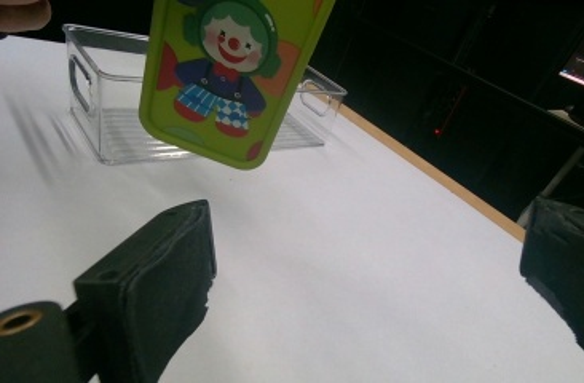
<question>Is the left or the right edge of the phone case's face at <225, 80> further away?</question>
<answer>The left edge.</answer>
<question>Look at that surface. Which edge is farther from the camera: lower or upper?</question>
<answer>The lower edge.</answer>
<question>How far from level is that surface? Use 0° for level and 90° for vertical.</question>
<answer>84 deg.</answer>
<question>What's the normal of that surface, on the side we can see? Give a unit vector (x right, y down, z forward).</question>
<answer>[-0.09, 0.62, -0.78]</answer>
